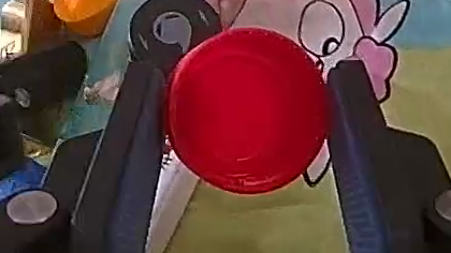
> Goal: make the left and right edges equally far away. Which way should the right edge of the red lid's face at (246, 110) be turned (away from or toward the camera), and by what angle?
turn it 5° away from the camera
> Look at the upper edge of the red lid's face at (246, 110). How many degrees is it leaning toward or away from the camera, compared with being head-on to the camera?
7° away from the camera
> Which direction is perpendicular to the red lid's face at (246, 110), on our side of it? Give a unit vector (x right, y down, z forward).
[-0.12, -0.09, -0.99]
